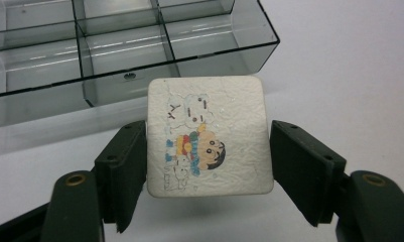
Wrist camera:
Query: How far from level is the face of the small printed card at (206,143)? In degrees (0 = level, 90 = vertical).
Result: 8 degrees.
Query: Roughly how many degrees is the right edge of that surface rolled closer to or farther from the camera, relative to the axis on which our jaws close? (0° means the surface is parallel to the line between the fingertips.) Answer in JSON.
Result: {"direction": "none", "degrees": 0}
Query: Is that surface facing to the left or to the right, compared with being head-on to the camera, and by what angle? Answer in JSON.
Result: {"direction": "right", "degrees": 4}
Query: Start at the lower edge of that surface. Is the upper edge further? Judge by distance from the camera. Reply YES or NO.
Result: YES
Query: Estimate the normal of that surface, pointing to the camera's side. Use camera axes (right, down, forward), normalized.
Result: (0.05, -0.25, -0.97)
